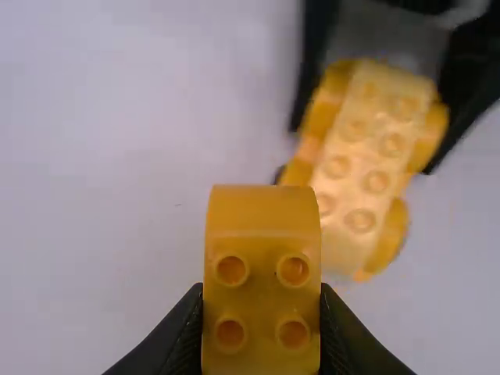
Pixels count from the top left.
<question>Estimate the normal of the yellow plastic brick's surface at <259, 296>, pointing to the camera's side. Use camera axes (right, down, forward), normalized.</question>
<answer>[-0.05, -0.14, -0.99]</answer>
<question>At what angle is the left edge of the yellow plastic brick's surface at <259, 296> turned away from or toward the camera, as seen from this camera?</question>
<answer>away by 1 degree</answer>
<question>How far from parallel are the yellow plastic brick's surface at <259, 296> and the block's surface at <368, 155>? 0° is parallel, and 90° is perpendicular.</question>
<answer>4 degrees</answer>
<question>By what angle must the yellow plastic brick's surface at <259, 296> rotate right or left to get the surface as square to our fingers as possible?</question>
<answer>turn it right by 2 degrees</answer>
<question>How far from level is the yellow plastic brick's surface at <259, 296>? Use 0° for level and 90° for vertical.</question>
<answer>3 degrees</answer>
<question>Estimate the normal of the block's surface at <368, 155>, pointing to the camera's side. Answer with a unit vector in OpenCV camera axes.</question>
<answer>[-0.12, -0.15, -0.98]</answer>
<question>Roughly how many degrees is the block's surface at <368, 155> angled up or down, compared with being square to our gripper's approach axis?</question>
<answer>up by 34 degrees</answer>
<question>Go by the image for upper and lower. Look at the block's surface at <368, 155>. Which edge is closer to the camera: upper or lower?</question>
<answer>lower</answer>
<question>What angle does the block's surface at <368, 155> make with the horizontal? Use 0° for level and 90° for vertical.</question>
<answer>2 degrees</answer>
